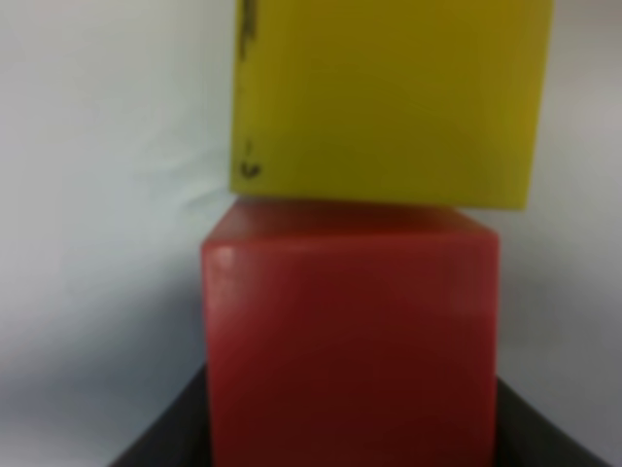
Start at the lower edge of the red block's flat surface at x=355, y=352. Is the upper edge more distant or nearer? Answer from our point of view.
nearer
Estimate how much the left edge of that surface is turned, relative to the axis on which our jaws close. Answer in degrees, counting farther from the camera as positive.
-2
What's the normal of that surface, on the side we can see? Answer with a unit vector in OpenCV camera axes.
x=0.06, y=0.19, z=-0.98
